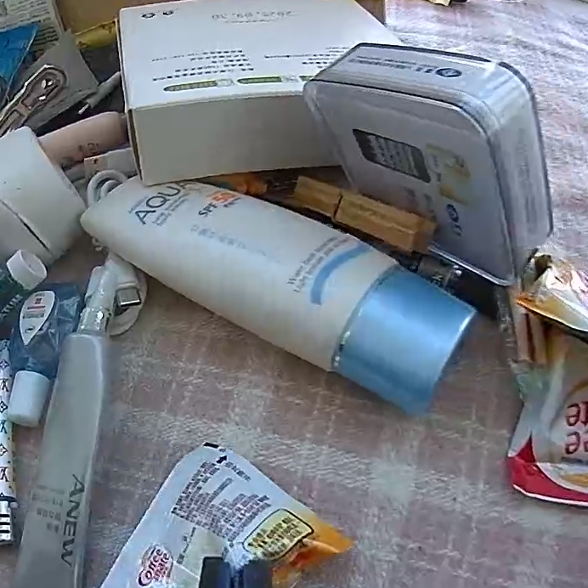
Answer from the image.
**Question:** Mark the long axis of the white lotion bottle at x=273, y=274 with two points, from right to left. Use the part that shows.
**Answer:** x=448, y=366 and x=91, y=196

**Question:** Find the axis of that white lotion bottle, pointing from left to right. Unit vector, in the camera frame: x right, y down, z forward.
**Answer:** (0.83, 0.41, -0.38)

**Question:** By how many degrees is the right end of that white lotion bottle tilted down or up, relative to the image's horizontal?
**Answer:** down by 25 deg

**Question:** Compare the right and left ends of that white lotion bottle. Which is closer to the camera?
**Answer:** right

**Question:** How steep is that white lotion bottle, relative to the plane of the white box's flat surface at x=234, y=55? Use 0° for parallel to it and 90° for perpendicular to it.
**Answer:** 6 deg

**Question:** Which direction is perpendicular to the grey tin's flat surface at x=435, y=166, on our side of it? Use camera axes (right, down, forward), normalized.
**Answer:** (-0.68, 0.71, -0.22)

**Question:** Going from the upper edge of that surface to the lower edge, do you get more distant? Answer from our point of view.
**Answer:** yes

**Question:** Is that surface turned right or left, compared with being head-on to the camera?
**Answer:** left

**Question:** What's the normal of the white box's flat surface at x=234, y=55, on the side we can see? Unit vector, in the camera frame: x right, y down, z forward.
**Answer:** (0.09, -0.64, -0.76)

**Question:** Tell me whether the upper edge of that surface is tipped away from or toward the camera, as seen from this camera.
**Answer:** away

